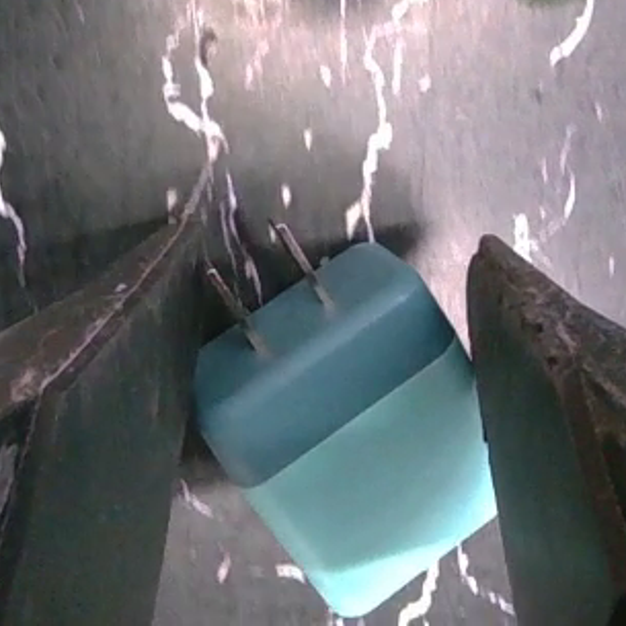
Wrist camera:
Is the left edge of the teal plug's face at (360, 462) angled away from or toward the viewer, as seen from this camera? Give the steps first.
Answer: Normal (right, down, forward): [0.28, 0.32, -0.91]
Result: Toward the viewer
